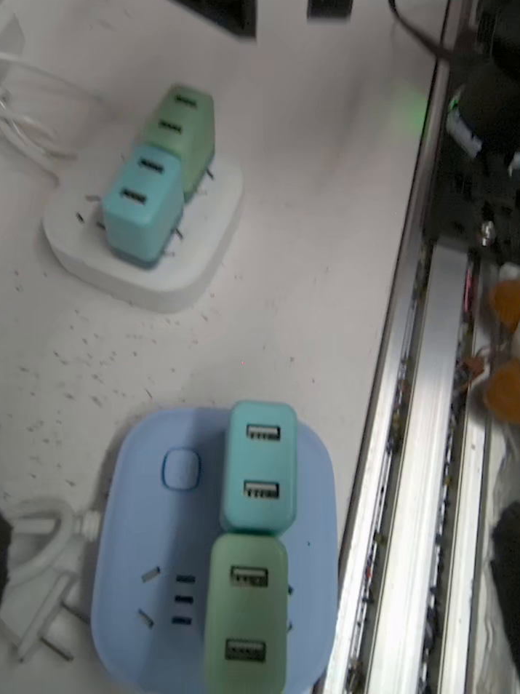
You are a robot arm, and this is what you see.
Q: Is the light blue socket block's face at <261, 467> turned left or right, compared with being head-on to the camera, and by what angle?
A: Right by 5°
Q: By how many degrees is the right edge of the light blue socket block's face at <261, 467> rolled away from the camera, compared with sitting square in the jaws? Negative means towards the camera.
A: 3
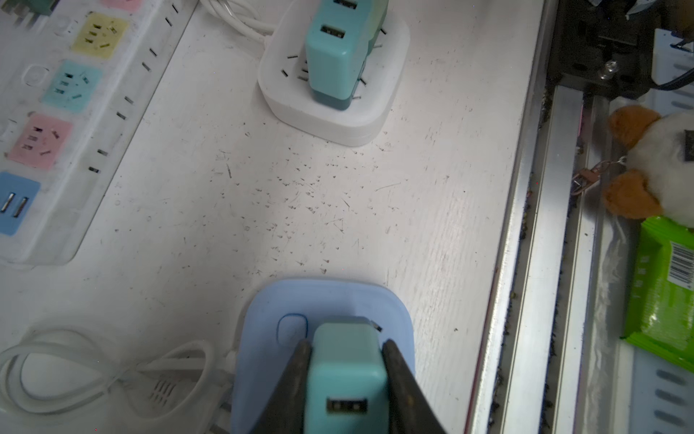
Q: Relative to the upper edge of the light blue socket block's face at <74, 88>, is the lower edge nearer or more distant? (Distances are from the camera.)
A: Nearer
